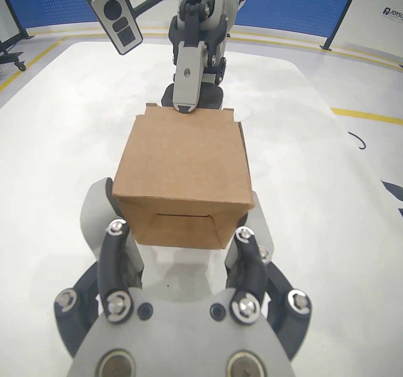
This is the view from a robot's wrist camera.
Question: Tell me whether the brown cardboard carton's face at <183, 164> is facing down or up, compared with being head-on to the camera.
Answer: up

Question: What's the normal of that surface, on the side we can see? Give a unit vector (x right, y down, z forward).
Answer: (0.09, -0.60, -0.79)

